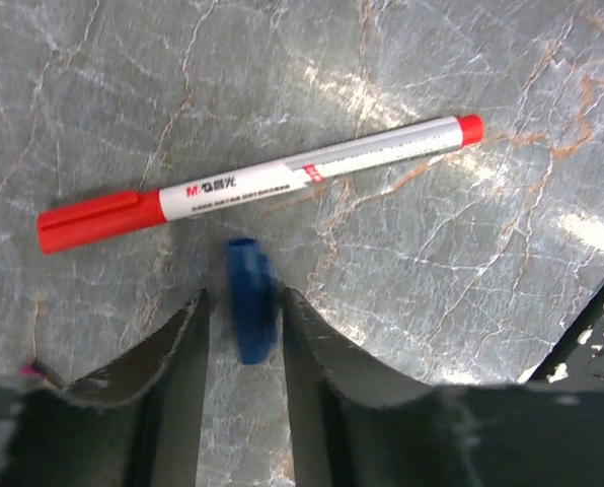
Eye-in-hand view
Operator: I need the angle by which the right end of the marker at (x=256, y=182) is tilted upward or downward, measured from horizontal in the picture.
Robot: upward by 14 degrees
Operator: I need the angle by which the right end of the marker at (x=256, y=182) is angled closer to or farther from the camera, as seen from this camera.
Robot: farther from the camera by 1 degree
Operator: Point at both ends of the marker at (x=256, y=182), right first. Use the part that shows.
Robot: (x=483, y=124) and (x=38, y=238)
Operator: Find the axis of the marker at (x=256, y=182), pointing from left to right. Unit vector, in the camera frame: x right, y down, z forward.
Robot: [0.97, -0.24, 0.08]
